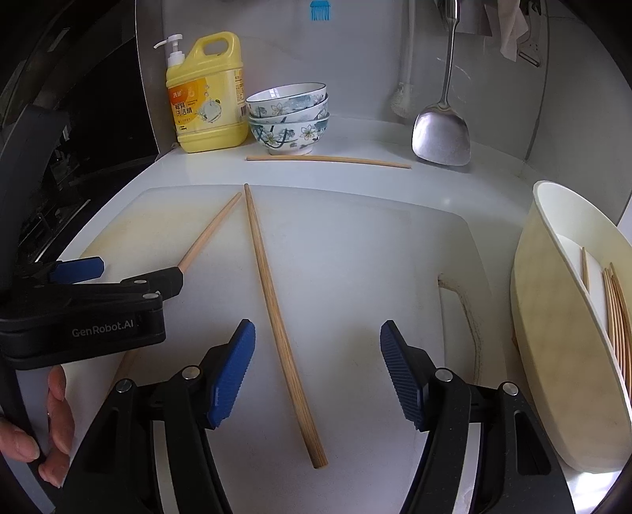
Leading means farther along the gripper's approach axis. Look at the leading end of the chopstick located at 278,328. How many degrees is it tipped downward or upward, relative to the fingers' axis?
34° up

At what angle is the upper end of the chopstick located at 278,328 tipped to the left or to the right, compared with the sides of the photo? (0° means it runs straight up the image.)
15° left

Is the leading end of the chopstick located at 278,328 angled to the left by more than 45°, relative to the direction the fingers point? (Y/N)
N

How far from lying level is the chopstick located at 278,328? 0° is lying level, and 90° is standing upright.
1°

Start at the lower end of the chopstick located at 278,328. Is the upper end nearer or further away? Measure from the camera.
further away

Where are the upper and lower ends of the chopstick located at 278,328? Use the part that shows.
247,183 and 322,467

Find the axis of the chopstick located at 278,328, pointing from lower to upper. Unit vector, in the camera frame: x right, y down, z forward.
[-0.30, -0.68, 0.67]

